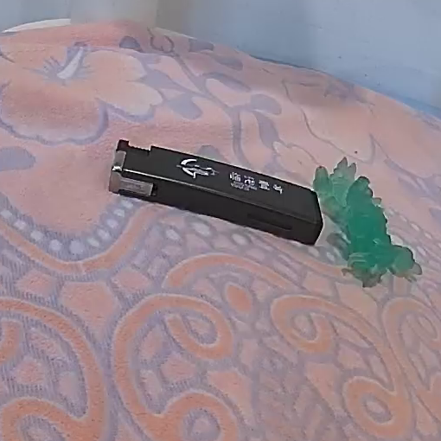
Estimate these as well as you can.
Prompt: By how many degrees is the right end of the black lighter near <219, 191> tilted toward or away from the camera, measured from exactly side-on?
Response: Away from the camera by 6 degrees

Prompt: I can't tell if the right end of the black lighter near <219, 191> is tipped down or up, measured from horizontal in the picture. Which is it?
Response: Down

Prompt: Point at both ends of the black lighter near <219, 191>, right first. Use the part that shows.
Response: <323, 224> and <113, 165>

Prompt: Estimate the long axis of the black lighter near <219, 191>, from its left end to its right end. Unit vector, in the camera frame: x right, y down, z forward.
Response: (0.96, 0.25, 0.12)

